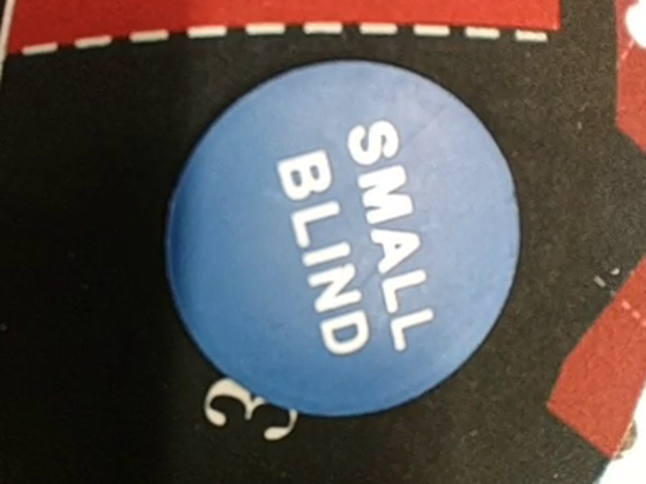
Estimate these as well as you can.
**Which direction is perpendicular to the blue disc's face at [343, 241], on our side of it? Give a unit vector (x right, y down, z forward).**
(0.13, 0.18, -0.97)

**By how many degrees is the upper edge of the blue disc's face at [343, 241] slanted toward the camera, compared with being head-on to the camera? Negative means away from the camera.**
11

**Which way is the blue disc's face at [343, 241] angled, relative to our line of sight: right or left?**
Right.

